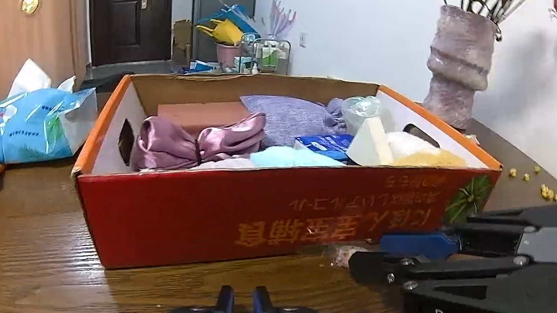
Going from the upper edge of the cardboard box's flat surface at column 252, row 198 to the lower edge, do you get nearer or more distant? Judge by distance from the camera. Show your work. Normal (right, down, forward): x=0.28, y=0.51, z=-0.82
Result: more distant
